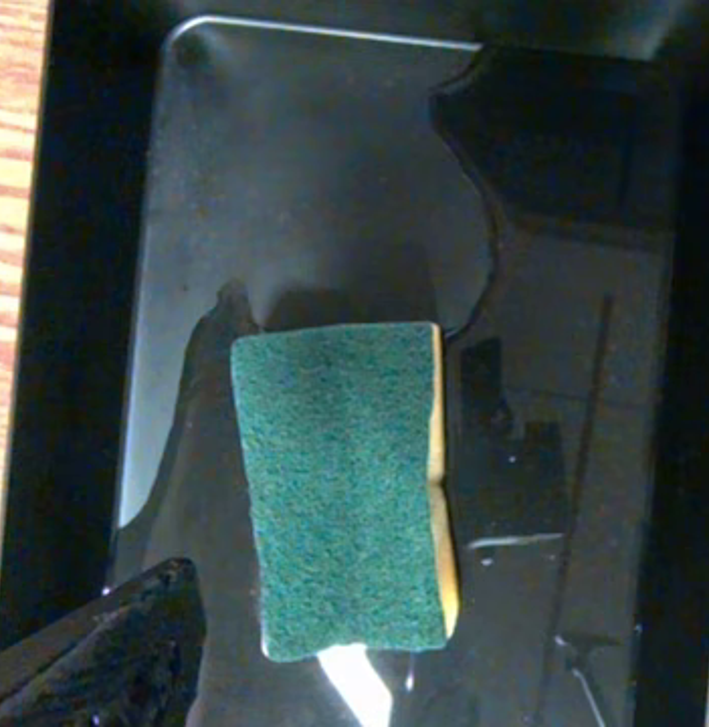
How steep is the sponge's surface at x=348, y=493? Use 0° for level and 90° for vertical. 2°
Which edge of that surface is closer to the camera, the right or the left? right
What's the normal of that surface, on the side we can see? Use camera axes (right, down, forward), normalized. x=-0.14, y=-0.04, z=-0.99
